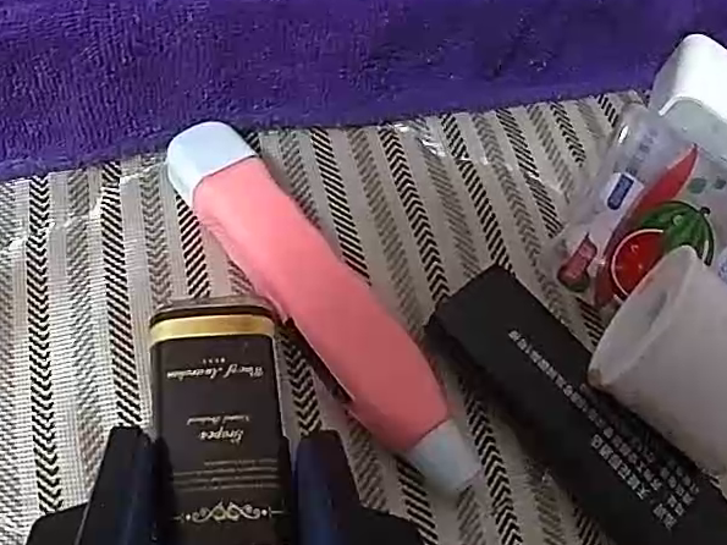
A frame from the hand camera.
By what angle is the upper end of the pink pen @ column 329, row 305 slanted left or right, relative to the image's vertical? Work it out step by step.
Ends: upper column 189, row 126; lower column 466, row 486
Result: 38° left.
